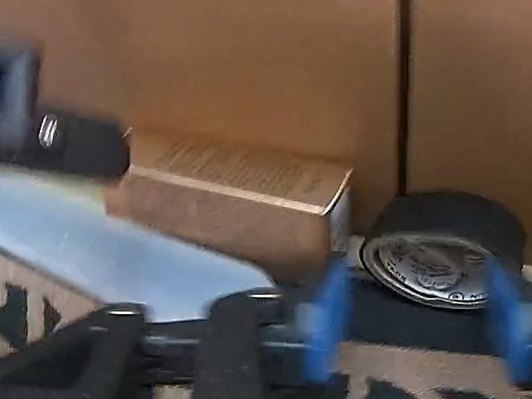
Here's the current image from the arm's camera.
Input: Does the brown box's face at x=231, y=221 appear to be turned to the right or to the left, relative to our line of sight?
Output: Left
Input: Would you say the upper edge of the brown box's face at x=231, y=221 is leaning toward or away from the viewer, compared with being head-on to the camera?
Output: Toward
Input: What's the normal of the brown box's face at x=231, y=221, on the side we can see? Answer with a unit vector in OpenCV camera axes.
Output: (-0.39, 0.46, -0.79)
